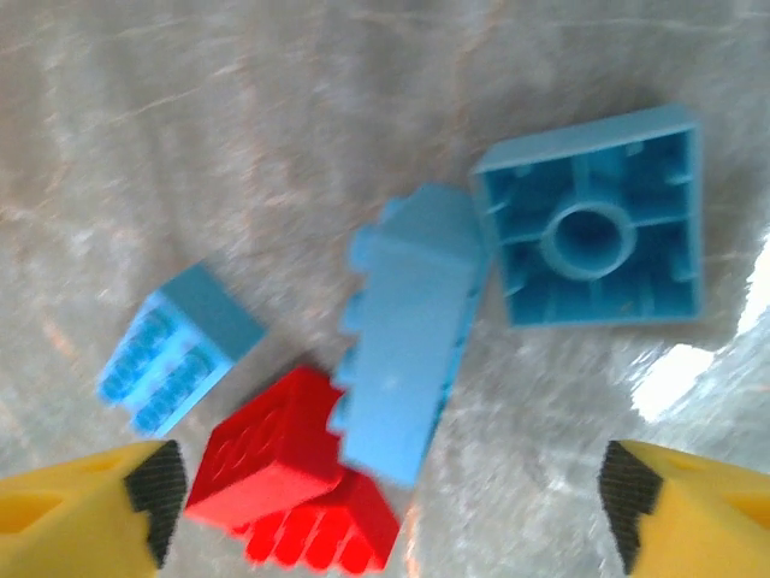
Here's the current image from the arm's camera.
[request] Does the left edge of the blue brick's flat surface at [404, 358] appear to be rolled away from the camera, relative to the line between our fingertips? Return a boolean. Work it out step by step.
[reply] Normal (right, down, forward): (-0.36, 0.48, -0.80)
Line between the fingertips: (1.00, 0.00, -0.01)
Result: true
